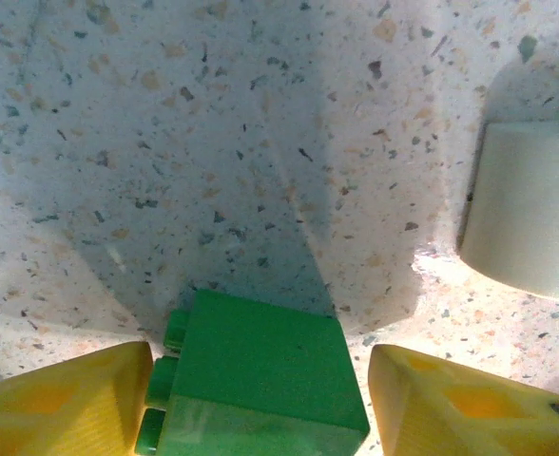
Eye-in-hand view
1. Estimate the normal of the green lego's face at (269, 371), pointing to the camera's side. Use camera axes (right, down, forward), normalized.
(0.29, -0.83, -0.48)
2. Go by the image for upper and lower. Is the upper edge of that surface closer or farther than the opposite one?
farther
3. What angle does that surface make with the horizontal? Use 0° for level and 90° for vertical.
86 degrees
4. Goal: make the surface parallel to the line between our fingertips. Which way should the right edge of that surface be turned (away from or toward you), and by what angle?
turn it 15 degrees toward me
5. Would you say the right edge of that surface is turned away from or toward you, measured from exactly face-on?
away from me
